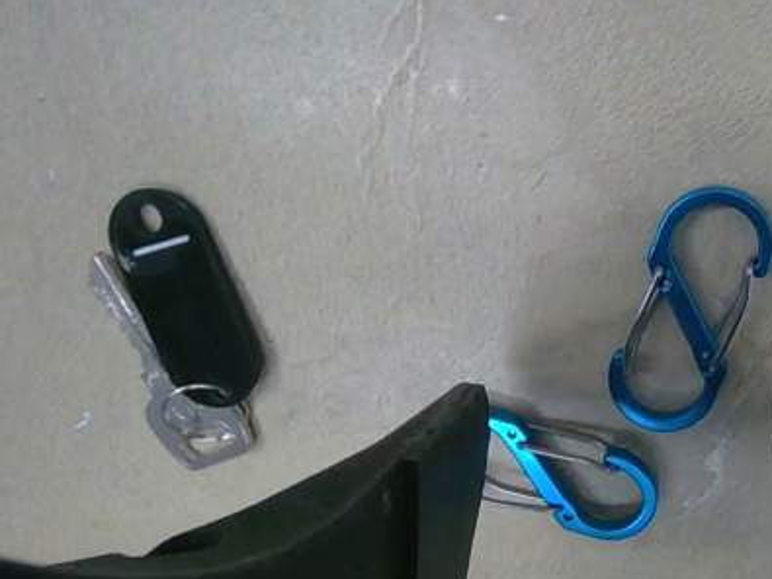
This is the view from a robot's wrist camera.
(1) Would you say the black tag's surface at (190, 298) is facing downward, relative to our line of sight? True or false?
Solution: True
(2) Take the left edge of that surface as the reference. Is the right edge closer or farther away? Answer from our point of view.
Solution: Closer
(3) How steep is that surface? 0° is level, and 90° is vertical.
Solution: 5 degrees
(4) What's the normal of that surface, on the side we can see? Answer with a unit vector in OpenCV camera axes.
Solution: [-0.40, 0.24, -0.89]
